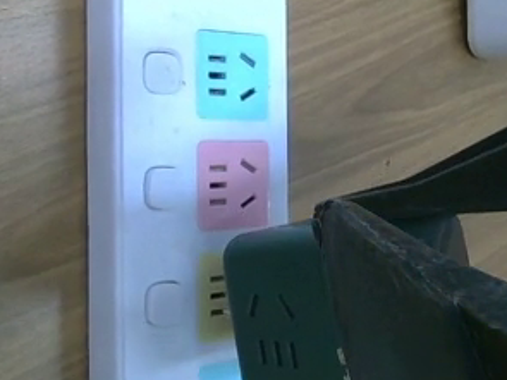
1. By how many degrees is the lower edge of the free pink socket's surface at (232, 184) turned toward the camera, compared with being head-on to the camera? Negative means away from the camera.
-2
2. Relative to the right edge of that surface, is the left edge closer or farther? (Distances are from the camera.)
Closer
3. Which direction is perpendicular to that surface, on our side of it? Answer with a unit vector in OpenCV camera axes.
[0.61, 0.04, -0.79]
